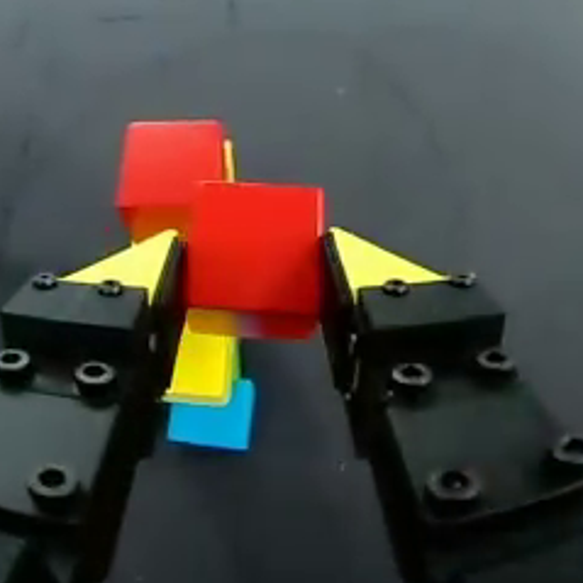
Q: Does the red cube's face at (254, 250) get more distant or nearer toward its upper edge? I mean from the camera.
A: More distant.
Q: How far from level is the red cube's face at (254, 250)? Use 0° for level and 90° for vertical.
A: 3 deg.
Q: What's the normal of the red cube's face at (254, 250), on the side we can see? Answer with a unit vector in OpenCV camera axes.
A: [0.05, -0.28, -0.96]
